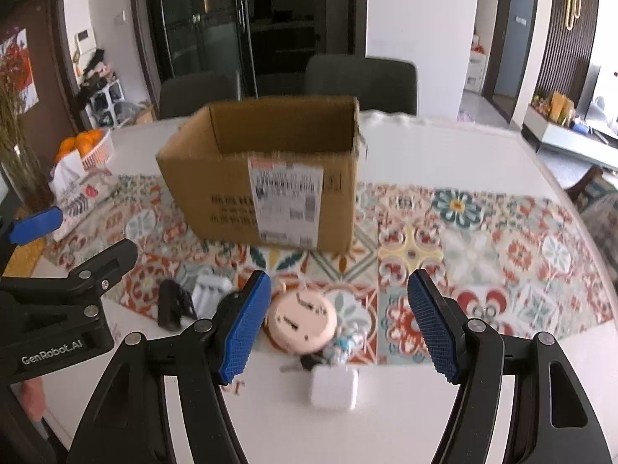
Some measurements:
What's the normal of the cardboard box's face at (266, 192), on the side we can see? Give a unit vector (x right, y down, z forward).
(-0.17, 0.77, -0.61)
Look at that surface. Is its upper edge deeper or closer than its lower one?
Closer.
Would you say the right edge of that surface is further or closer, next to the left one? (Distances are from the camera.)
Closer.
